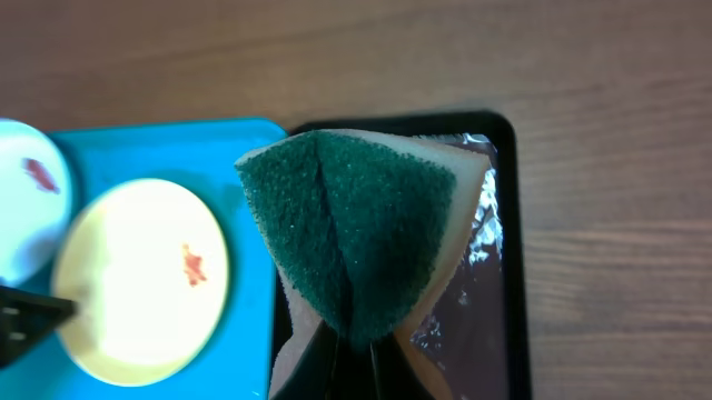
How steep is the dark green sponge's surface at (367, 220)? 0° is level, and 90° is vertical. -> 7°
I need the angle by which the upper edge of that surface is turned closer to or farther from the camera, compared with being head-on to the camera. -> 4° farther
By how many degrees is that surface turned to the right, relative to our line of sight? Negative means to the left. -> -5
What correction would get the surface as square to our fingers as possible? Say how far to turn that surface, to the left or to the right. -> turn it 8° right
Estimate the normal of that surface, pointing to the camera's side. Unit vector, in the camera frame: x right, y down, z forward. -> [-0.11, -0.12, -0.99]
